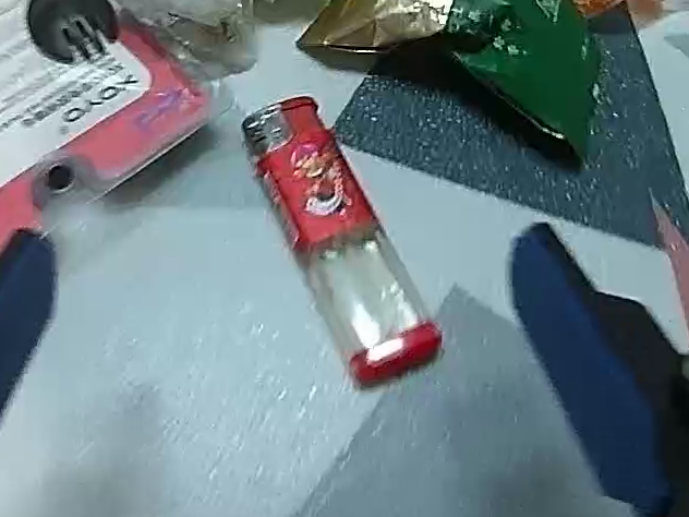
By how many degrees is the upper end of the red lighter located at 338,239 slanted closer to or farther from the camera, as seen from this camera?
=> 24 degrees farther.
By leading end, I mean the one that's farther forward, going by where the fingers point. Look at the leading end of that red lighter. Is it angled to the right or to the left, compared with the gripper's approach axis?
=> Left.
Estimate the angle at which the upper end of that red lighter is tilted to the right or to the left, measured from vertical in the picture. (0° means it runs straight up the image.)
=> 24 degrees left.
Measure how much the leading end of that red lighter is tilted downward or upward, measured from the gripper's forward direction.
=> 34 degrees up.
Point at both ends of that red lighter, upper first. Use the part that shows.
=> 278,100 and 399,376
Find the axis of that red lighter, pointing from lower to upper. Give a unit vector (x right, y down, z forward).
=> (-0.37, -0.86, 0.35)
